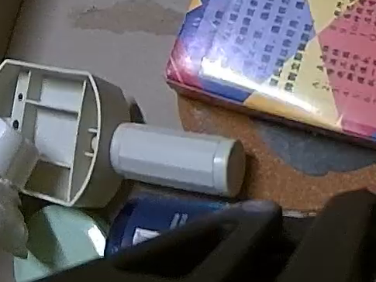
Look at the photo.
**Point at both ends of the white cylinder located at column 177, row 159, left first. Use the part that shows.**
column 109, row 147 and column 245, row 170

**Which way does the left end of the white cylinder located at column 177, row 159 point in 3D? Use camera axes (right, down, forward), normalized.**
[-0.91, -0.12, 0.39]

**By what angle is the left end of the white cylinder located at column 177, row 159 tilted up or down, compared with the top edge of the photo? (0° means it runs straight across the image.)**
Up by 9 degrees.

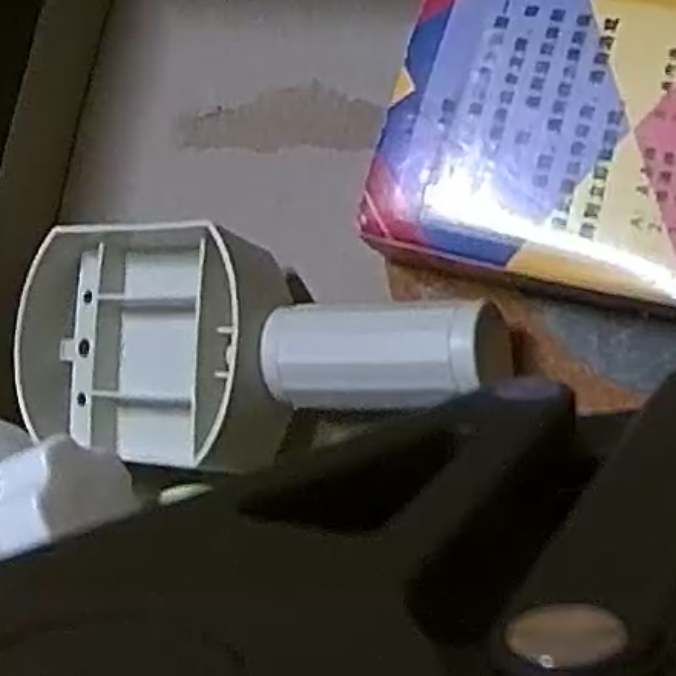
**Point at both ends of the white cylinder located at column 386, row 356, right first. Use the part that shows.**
column 512, row 344 and column 262, row 365

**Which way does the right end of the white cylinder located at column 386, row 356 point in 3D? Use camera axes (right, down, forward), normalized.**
[0.87, -0.10, -0.48]

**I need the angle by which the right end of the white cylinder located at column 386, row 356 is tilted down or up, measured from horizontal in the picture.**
Up by 5 degrees.

